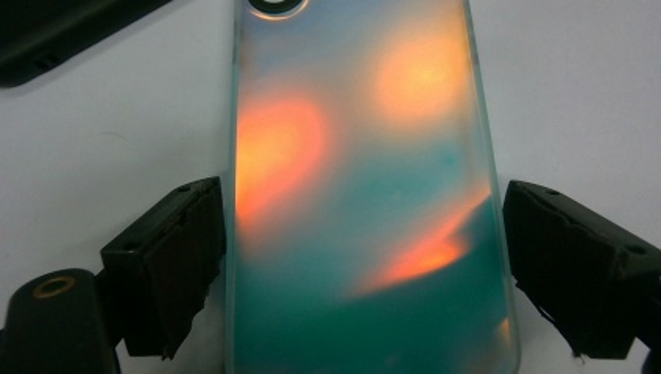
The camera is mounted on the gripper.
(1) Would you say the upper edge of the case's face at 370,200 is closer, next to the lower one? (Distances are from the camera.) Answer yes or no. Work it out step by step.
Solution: Normal (right, down, forward): x=0.04, y=-0.22, z=-0.97
Result: no
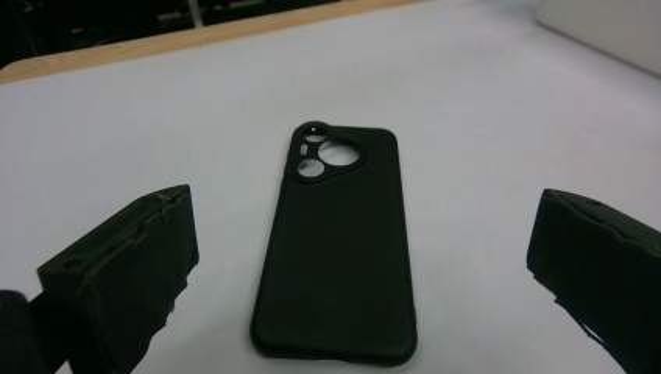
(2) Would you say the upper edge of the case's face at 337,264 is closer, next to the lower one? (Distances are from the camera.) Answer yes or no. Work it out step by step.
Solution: Normal (right, down, forward): x=0.03, y=-0.68, z=-0.73
Result: no
